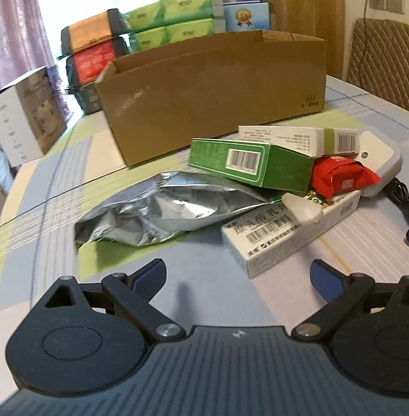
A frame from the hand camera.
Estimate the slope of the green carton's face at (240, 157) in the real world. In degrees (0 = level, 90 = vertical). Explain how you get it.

Normal (right, down, forward): [-0.85, -0.04, -0.52]
Up: [-0.19, -0.69, -0.70]
Result: 56 degrees

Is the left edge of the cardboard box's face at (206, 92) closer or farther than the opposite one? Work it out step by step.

Normal (right, down, forward): [0.30, 0.66, -0.69]
Result: Closer

